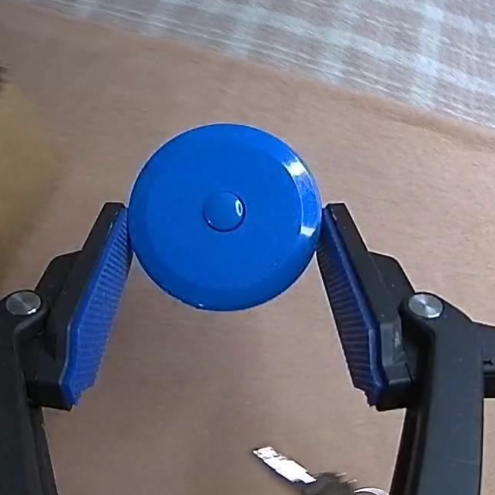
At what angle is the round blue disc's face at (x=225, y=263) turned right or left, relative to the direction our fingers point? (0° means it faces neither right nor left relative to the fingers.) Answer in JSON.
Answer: {"direction": "left", "degrees": 6}
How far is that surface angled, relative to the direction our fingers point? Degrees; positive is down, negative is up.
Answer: -33
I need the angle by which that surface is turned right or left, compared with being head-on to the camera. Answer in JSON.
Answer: {"direction": "left", "degrees": 5}
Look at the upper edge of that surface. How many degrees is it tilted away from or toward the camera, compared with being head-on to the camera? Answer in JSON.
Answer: {"direction": "toward", "degrees": 2}
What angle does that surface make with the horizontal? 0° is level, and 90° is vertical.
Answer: 15 deg
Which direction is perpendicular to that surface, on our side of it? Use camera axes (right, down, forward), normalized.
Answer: x=-0.04, y=0.00, z=-1.00
